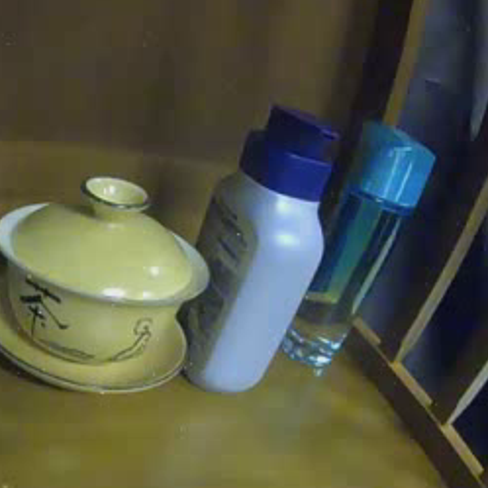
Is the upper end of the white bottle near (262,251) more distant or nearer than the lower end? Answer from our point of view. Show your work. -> Ends: upper (299,111); lower (209,391)
Axis, lower to upper (right, down, forward): (0.29, -0.93, -0.22)
Result: Nearer.
